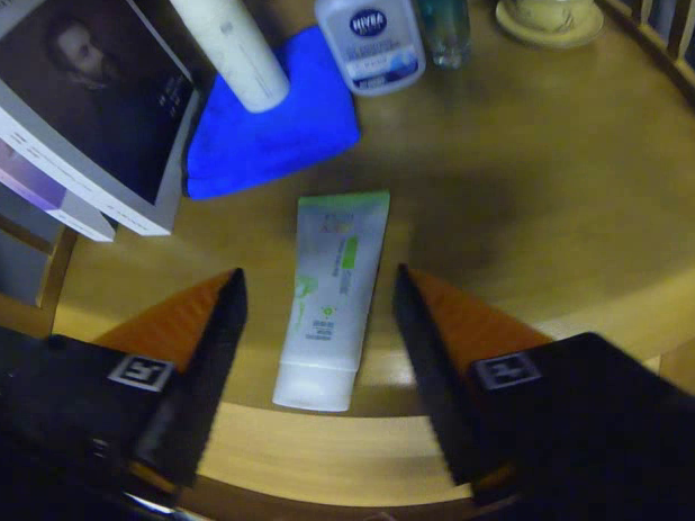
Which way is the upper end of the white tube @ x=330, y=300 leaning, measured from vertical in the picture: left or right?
Right

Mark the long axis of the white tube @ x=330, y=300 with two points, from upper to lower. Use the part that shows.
x=347, y=187 and x=311, y=410

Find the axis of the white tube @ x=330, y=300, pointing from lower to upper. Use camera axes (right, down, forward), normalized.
(0.11, -0.96, 0.24)

